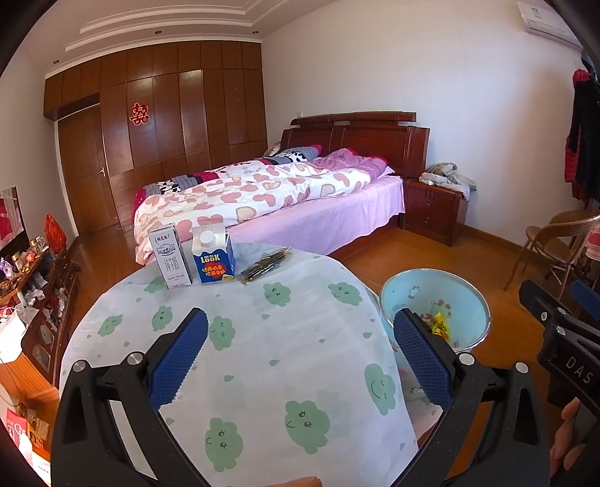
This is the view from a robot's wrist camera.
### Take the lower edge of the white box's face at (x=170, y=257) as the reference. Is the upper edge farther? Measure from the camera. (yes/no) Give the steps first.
Normal (right, down, forward): (0.37, 0.39, -0.84)
Result: no

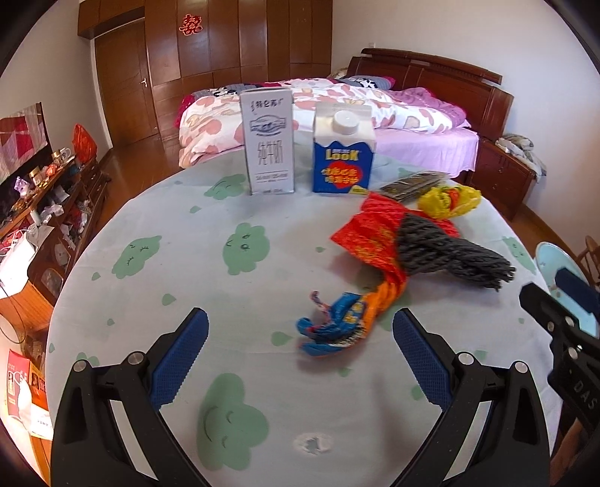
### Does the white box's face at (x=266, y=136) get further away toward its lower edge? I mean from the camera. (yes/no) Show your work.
Normal (right, down, forward): (0.15, 0.69, -0.71)
Result: yes

